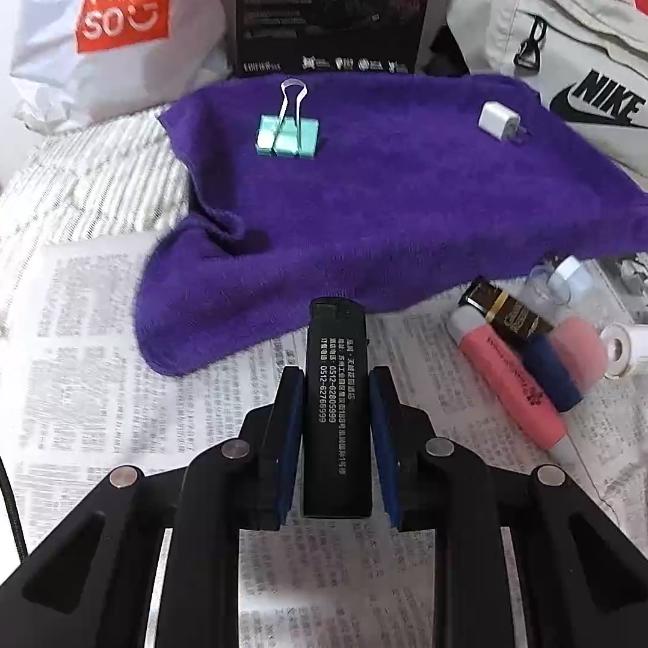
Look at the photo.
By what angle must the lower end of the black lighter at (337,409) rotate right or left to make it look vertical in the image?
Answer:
0°
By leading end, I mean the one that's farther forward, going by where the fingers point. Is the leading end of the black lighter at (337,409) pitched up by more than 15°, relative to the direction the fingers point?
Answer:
yes
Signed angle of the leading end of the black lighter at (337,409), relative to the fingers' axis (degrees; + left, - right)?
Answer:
0
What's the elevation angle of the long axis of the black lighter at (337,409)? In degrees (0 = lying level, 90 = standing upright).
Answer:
1°
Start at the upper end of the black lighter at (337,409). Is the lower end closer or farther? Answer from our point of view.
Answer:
closer
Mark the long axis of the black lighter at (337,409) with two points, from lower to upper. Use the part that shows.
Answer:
(337,519) and (337,298)
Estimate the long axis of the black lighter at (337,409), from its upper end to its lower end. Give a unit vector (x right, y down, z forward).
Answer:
[-0.02, 0.85, -0.53]
